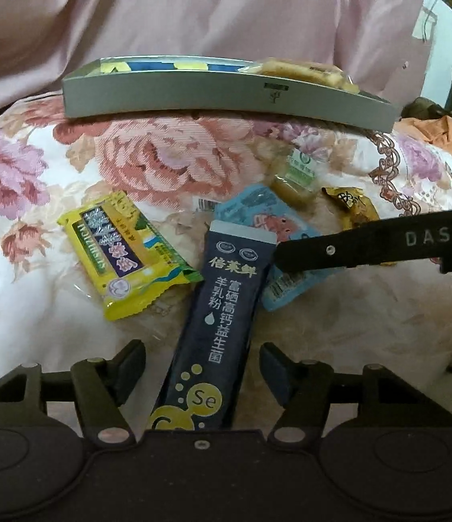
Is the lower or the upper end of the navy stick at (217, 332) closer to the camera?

The lower end.

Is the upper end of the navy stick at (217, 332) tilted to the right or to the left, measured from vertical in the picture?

To the right.

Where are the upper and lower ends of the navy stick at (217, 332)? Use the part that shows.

(247, 224) and (185, 439)

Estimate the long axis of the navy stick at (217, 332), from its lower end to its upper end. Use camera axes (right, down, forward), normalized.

x=0.23, y=-0.76, z=0.61

